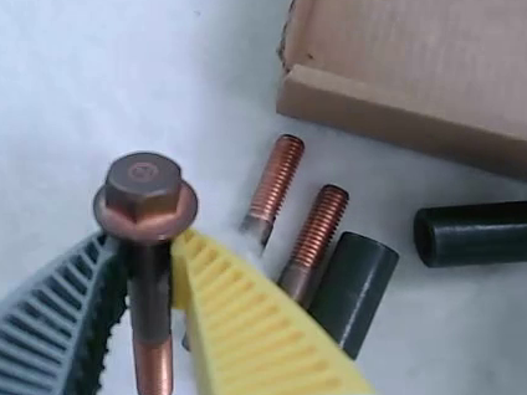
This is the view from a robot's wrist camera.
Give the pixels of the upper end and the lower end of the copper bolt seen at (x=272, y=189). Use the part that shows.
(x=294, y=136) and (x=250, y=241)
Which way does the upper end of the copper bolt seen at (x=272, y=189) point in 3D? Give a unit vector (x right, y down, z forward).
[0.38, -0.90, 0.20]
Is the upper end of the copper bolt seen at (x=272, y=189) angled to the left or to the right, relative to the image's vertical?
To the right
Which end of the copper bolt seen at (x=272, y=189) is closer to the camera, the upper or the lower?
The lower end
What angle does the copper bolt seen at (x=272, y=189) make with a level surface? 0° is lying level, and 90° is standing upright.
4°
